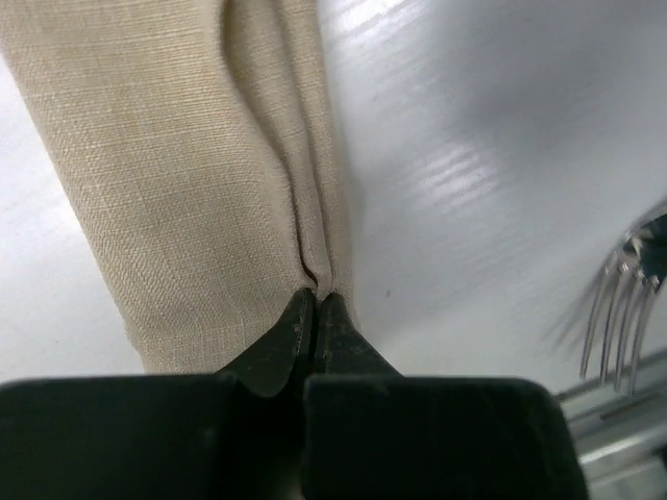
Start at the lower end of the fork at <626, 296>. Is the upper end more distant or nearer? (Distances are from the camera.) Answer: nearer
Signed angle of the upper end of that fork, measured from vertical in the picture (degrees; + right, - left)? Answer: 14
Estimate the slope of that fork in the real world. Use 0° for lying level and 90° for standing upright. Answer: 1°
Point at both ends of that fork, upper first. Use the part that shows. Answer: <648, 204> and <604, 387>
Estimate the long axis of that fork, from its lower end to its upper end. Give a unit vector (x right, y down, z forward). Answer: [-0.05, -0.93, -0.36]
